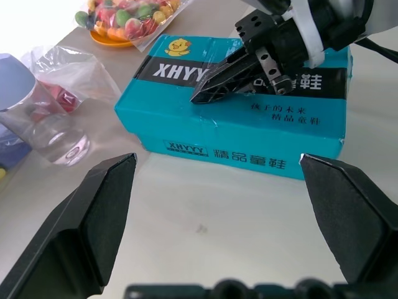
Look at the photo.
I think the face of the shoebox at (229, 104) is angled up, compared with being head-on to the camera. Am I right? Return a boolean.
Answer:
true
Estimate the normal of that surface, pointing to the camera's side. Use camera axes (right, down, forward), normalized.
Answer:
[-0.19, -0.55, -0.82]
